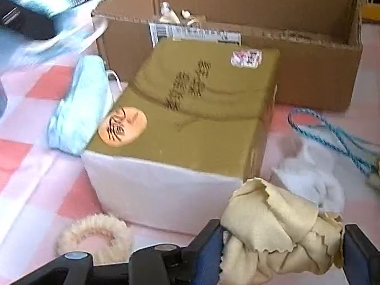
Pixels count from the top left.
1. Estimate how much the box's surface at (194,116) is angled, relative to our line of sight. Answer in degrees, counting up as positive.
49
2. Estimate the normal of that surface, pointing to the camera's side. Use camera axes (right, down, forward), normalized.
x=-0.07, y=-0.71, z=-0.70
